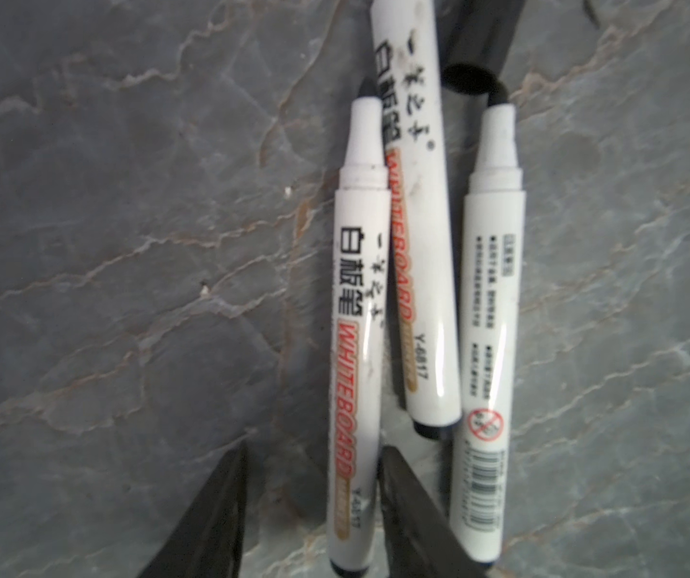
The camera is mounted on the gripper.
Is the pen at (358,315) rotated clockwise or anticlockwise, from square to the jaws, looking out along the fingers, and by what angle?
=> Clockwise by 1°
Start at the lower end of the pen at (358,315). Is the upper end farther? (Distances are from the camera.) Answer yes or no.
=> No
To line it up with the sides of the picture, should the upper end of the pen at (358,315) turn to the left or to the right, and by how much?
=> Turn it left by 3°
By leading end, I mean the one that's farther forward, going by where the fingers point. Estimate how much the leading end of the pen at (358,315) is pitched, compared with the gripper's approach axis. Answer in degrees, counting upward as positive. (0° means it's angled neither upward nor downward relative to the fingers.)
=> 73
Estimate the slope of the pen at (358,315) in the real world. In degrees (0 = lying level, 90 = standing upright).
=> 1°
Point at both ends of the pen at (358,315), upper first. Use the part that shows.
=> (369,80) and (347,577)
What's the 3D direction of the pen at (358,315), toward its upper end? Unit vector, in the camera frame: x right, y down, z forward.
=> x=0.04, y=-0.98, z=-0.17
